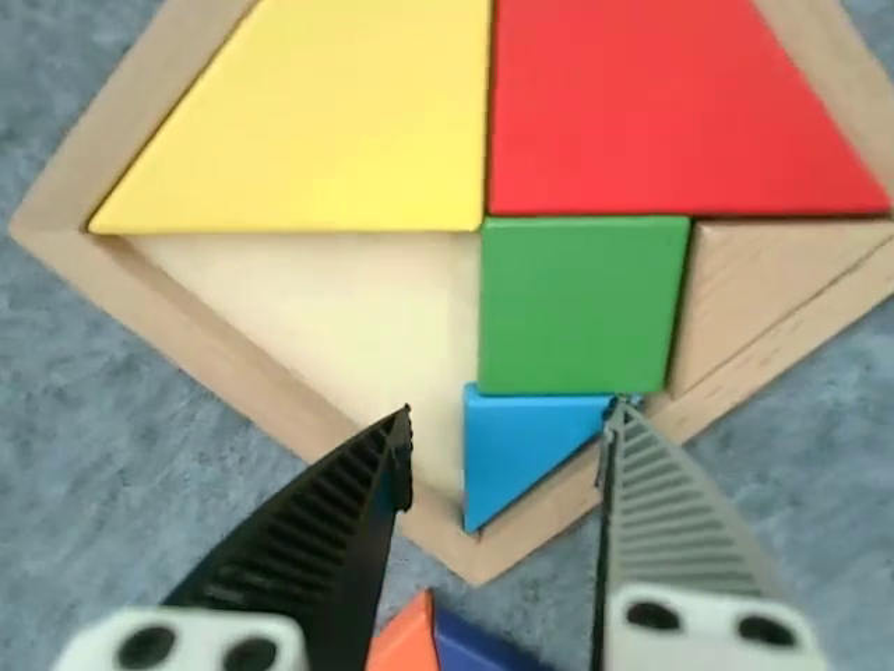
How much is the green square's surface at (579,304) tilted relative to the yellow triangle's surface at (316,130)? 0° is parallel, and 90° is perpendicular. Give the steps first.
Normal (right, down, forward): (-0.01, 0.48, -0.88)
Other normal: (-0.03, 0.37, -0.93)
Result: 7 deg
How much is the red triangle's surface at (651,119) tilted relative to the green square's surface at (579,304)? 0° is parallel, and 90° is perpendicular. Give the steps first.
Normal (right, down, forward): (0.00, 0.40, -0.92)
Other normal: (-0.01, 0.48, -0.88)
Result: 5 deg
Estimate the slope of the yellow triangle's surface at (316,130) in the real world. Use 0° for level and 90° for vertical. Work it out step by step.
Normal (right, down, forward): (-0.03, 0.37, -0.93)
Up: (-0.02, 0.43, -0.90)
Result: 4 deg
